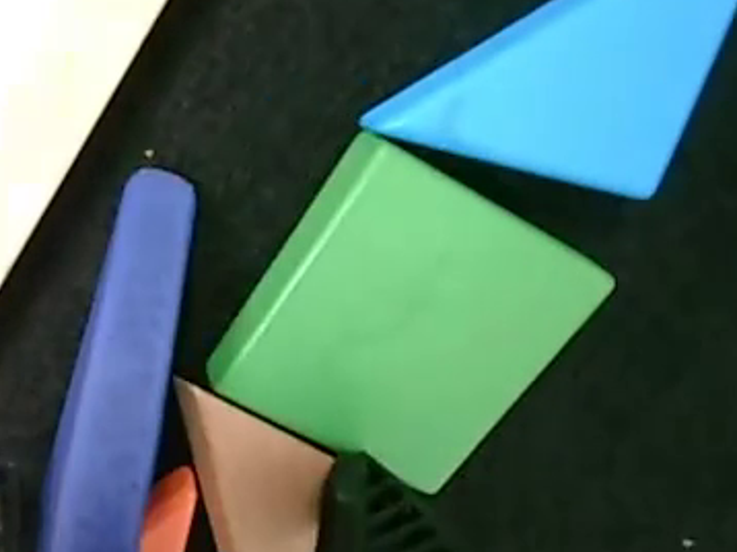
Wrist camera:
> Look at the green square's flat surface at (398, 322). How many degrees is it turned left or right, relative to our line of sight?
18 deg right
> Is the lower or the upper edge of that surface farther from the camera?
lower
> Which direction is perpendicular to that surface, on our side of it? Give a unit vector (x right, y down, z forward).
x=0.28, y=0.28, z=-0.92
